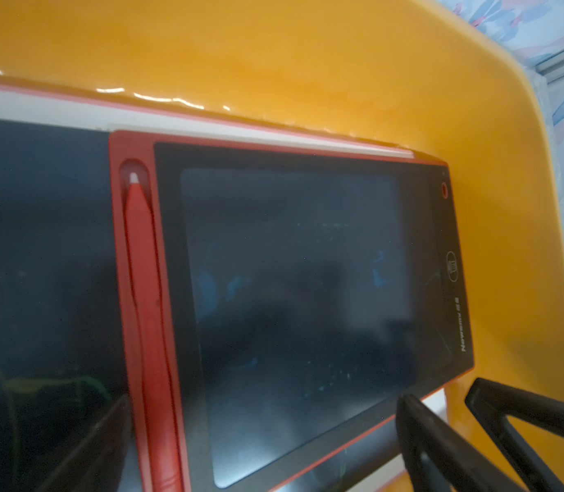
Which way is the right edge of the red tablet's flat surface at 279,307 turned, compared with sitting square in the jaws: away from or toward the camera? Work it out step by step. Normal (right, down, forward): x=0.53, y=-0.12, z=-0.84
Line between the fingertips: x=1.00, y=0.00, z=0.06
Result: Away
